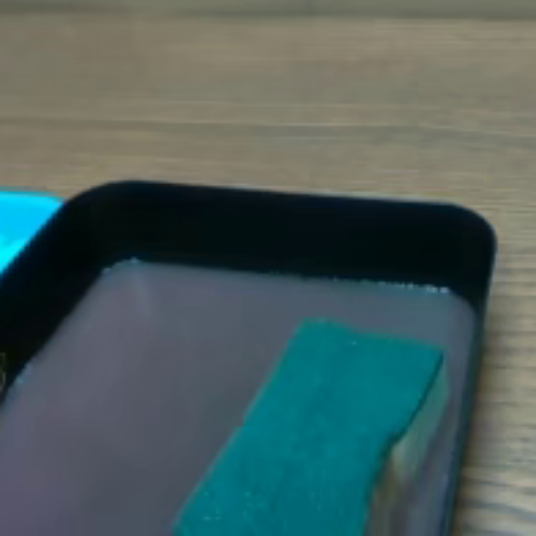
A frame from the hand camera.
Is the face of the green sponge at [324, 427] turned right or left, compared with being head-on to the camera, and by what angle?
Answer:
7° left
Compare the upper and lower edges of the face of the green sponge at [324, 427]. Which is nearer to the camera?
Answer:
the lower edge
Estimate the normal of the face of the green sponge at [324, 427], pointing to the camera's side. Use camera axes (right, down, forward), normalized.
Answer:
(-0.12, -0.78, -0.61)
